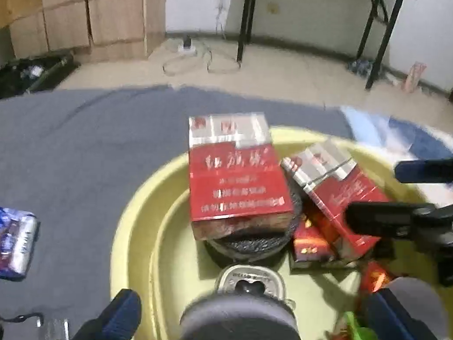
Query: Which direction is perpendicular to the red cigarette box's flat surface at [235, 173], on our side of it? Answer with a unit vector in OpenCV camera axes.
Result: (-0.04, -0.67, -0.74)
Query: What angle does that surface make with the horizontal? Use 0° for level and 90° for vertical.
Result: 6°
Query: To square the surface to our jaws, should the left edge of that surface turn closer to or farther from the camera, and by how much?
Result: Turn it farther from the camera by 1°
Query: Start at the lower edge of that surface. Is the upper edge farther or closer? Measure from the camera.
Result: Farther
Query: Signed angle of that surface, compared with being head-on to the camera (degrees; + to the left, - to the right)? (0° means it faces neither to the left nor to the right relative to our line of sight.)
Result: 1
